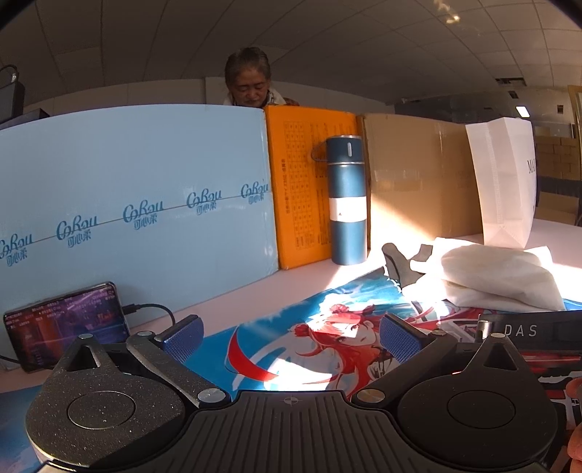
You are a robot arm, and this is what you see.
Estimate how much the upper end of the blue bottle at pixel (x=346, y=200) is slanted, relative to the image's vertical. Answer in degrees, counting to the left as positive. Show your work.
Ends: upper (x=341, y=135); lower (x=350, y=265)
Result: 4
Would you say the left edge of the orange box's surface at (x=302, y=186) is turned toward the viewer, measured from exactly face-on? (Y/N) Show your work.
Normal (right, down, forward): (0.49, 0.12, -0.86)
Result: Y
